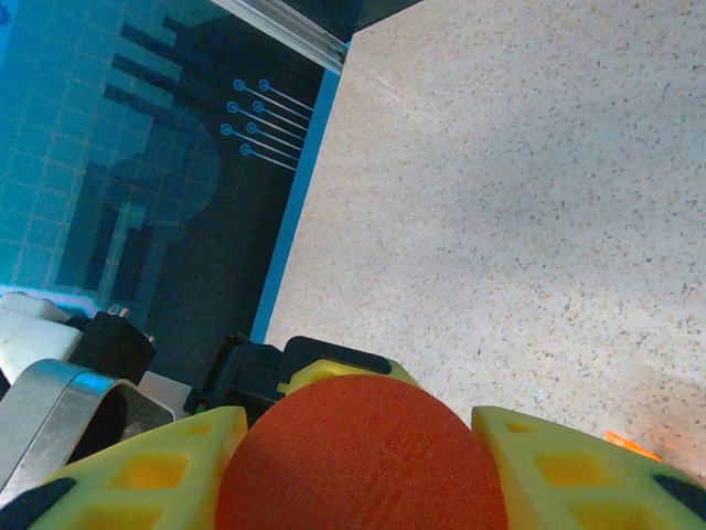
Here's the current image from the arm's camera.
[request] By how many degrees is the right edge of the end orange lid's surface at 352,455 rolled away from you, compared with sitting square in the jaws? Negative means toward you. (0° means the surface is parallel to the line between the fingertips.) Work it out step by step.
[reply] Normal (right, down, forward): (0.00, -0.66, -0.76)
Line between the fingertips: (1.00, -0.01, -0.01)
Result: 1
